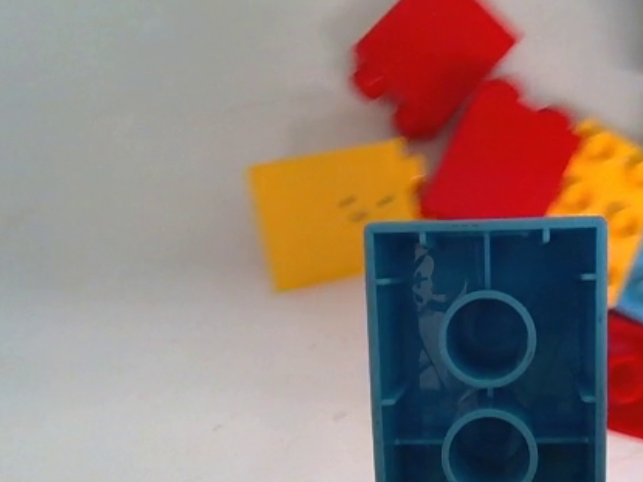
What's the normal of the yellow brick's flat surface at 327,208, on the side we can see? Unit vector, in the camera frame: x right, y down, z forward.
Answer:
x=-0.04, y=-0.11, z=-0.99
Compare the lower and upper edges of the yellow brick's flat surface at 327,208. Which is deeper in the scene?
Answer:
upper
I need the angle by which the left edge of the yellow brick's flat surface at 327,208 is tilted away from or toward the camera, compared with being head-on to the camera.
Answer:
1 degree away
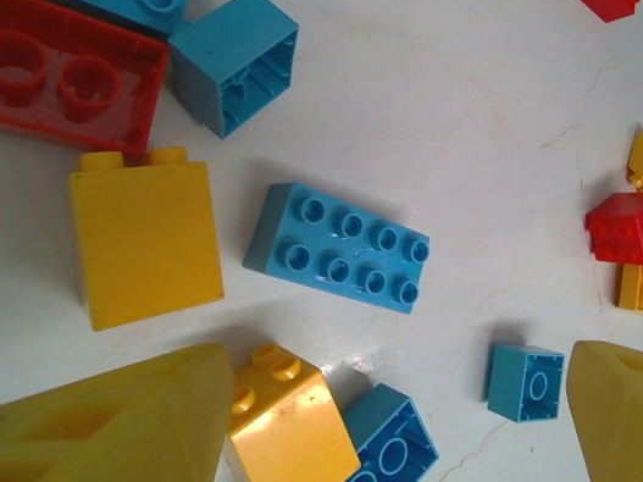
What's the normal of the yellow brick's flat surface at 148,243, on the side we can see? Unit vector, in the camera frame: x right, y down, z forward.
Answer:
x=0.48, y=0.05, z=-0.88
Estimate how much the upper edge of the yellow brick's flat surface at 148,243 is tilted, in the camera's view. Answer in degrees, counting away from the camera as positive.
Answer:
-3
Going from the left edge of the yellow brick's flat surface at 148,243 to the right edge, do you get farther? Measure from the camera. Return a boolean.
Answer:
true
